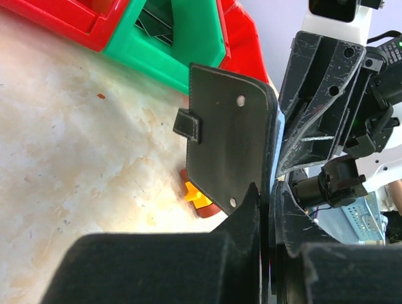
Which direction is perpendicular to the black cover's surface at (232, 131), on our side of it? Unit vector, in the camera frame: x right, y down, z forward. (-0.90, 0.12, -0.42)
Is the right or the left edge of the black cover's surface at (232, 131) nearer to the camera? right
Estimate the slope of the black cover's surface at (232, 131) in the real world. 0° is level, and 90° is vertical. 64°
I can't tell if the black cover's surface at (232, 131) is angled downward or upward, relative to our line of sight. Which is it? down
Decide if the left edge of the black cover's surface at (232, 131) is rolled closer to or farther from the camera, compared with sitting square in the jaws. farther
